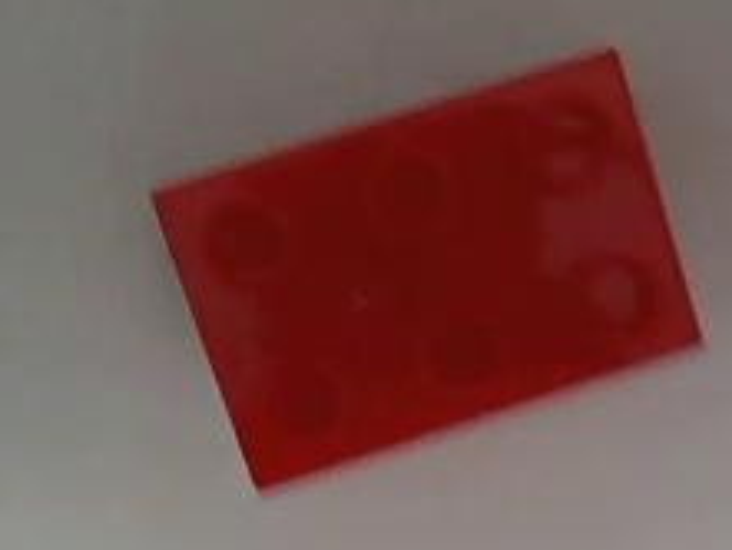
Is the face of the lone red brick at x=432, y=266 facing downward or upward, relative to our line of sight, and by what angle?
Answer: Down by 4°.
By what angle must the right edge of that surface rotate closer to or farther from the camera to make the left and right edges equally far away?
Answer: Turn it closer to the camera by 4°.
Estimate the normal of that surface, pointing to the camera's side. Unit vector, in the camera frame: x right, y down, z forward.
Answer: [0.01, 0.07, -1.00]
